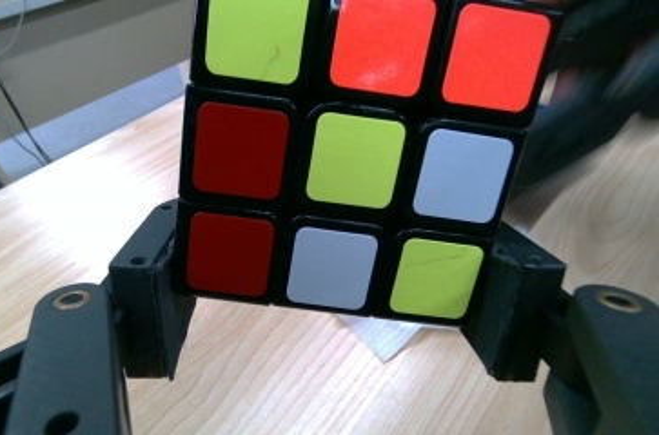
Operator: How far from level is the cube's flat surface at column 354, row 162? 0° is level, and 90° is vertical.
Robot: 70 deg.
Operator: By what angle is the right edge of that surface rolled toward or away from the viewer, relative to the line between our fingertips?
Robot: 4 deg toward.
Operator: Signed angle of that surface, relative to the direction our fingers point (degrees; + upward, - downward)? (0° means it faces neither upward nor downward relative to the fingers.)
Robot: -2
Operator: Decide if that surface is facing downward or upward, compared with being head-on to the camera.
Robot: Down.
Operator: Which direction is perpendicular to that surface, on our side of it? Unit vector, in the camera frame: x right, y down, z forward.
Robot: (0.06, 0.34, -0.94)
